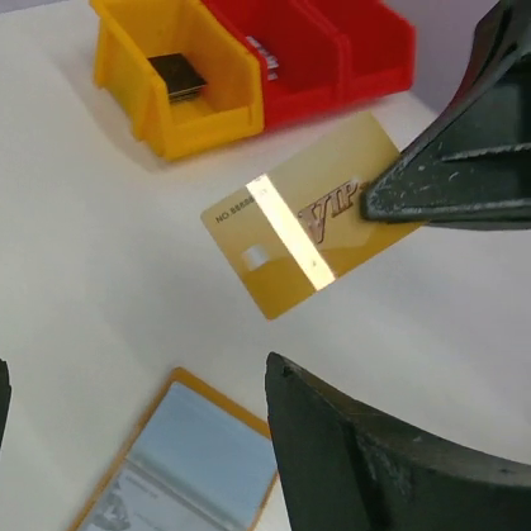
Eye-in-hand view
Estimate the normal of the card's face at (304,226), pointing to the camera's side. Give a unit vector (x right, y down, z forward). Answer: [0.16, -0.16, -0.97]
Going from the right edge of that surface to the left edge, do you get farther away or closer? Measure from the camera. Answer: closer
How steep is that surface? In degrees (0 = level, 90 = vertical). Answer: 30 degrees
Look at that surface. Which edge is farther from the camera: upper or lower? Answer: upper
